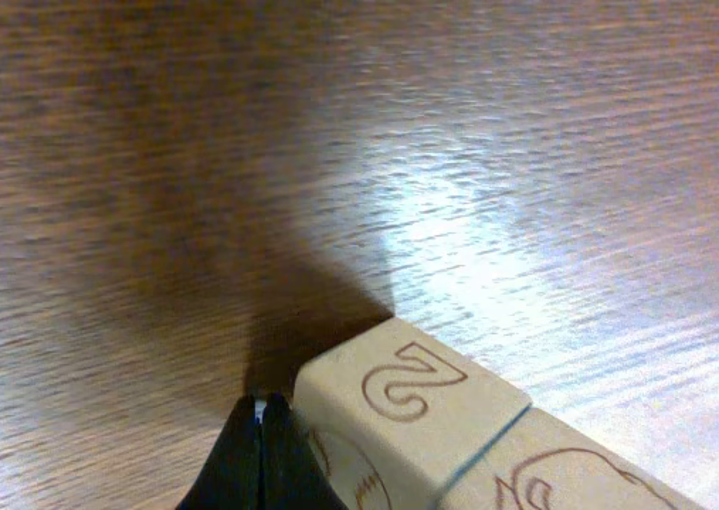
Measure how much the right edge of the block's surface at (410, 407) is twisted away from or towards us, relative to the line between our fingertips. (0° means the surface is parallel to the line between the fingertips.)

away from us by 1°

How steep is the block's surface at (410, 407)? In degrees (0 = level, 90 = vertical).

86°

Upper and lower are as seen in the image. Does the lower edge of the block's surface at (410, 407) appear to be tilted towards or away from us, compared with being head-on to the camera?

towards us

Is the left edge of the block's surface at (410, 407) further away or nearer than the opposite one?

nearer

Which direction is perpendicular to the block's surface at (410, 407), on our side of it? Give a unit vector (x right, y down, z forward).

[0.13, -0.86, -0.50]

